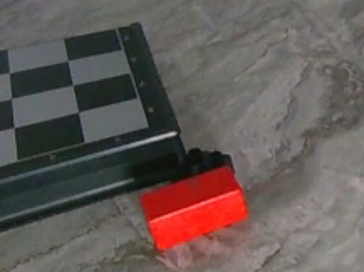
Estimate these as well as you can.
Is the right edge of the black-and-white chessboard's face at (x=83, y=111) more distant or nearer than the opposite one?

Nearer.

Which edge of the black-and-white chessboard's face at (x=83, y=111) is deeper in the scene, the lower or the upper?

Upper.

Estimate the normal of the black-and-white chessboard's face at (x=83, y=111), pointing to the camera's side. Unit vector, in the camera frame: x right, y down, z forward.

x=-0.21, y=-0.77, z=-0.60

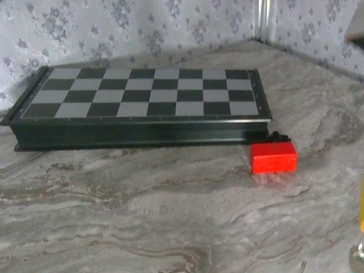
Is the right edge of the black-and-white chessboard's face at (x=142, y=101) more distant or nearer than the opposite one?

Nearer.

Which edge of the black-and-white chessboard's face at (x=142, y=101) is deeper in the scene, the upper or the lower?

Upper.

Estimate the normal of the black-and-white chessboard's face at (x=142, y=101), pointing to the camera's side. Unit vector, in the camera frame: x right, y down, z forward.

x=-0.09, y=-0.83, z=-0.55

